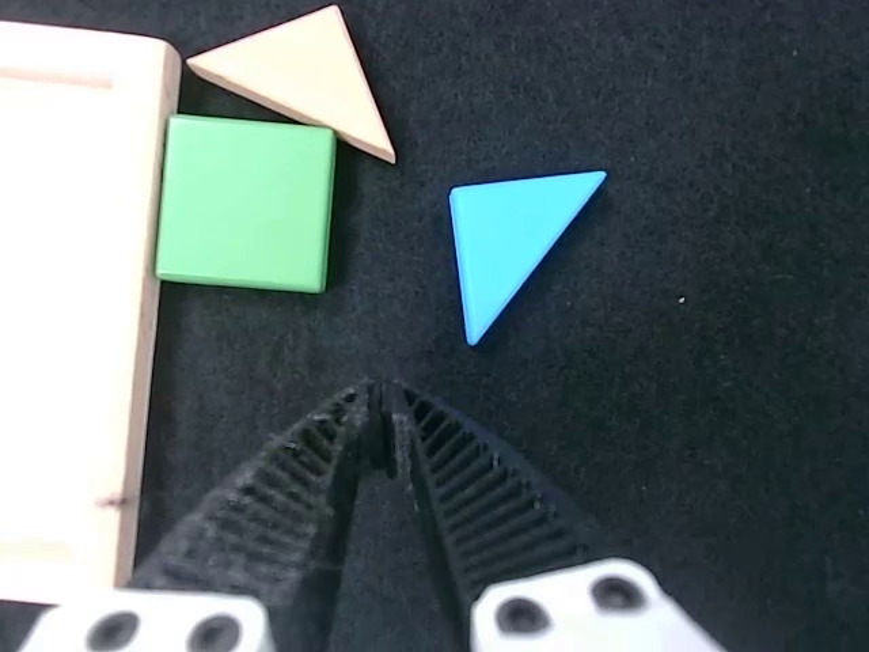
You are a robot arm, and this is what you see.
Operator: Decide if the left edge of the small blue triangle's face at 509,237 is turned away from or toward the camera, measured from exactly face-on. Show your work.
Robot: Normal (right, down, forward): [0.09, 0.03, -1.00]
Result: Toward the camera.
